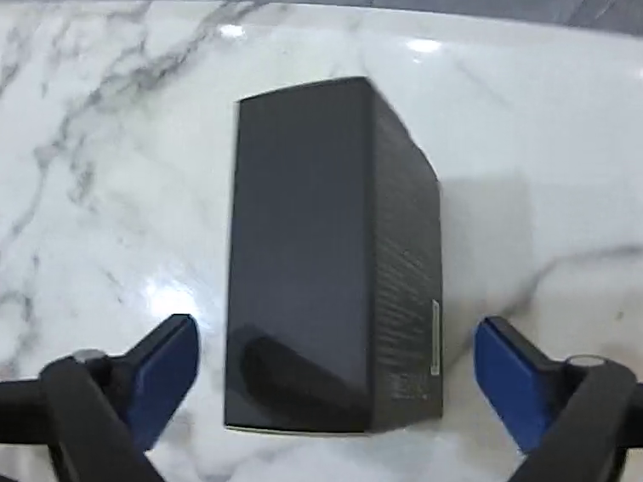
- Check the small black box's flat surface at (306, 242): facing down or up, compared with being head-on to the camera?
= Up.
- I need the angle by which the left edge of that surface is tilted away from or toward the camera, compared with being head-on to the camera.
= Away from the camera by 19 deg.
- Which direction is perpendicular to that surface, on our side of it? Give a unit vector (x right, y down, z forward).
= (-0.30, -0.25, -0.92)
